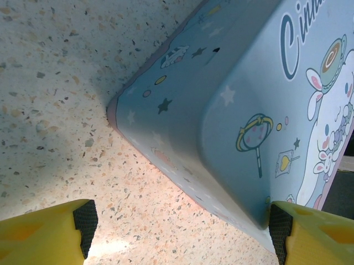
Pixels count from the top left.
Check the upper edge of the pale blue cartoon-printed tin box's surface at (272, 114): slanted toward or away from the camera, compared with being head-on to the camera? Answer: toward
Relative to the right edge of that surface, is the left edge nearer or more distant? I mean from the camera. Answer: nearer
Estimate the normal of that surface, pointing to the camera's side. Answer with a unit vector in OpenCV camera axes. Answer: (0.60, 0.17, -0.78)
